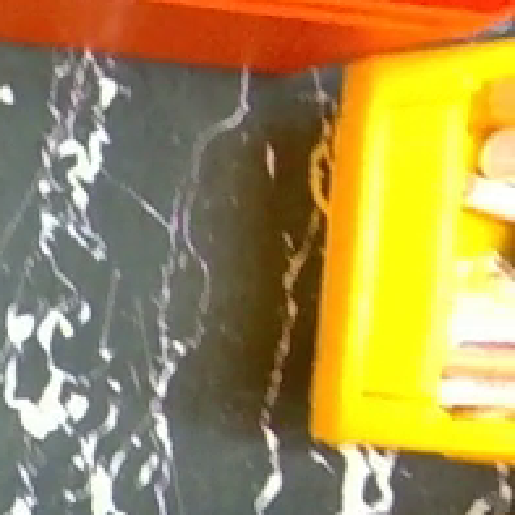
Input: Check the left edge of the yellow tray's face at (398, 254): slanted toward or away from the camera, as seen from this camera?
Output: Toward.
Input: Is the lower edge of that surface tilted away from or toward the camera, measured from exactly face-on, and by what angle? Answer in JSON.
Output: {"direction": "toward", "degrees": 5}
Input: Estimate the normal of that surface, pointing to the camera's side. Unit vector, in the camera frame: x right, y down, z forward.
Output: (0.09, -0.10, -0.99)
